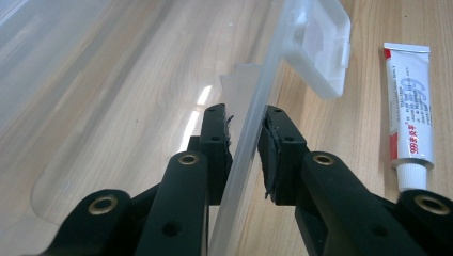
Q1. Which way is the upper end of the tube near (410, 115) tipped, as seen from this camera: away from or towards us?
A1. away

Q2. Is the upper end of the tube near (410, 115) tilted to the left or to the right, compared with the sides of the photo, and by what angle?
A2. 3 degrees left

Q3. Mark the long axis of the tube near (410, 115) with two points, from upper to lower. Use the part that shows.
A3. (406, 38) and (413, 192)

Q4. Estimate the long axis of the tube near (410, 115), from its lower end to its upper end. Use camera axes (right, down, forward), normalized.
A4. [0.34, -0.82, 0.46]

